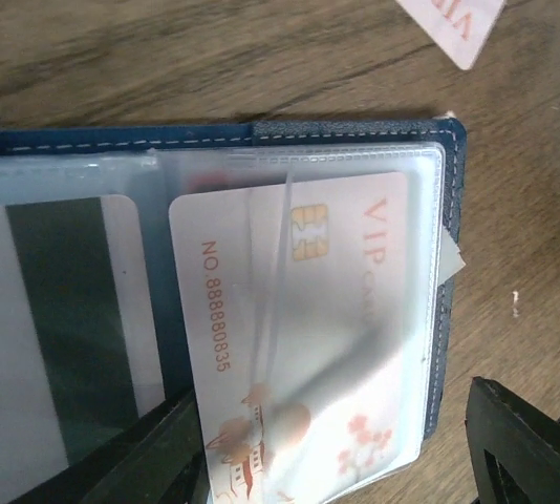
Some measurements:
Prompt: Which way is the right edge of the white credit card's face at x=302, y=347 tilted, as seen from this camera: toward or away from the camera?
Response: Away.

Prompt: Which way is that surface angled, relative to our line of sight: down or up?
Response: Down.

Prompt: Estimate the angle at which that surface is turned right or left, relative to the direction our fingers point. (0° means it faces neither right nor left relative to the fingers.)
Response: 29° right.

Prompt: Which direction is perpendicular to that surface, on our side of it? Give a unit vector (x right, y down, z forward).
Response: (0.35, 0.24, -0.90)

